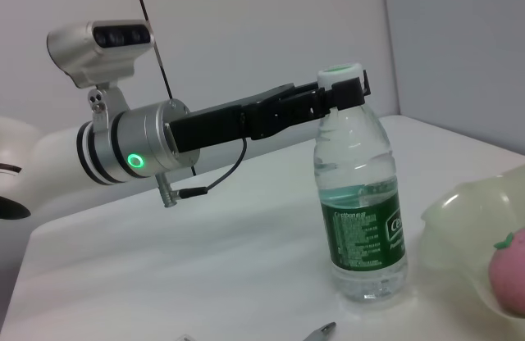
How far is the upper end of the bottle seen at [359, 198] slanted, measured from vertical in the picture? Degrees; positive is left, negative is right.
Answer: 9
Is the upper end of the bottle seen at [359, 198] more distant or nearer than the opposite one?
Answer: nearer
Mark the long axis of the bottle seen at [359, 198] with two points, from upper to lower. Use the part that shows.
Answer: [344, 96] and [375, 301]
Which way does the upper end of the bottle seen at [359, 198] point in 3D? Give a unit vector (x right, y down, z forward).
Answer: (-0.19, -0.96, -0.19)
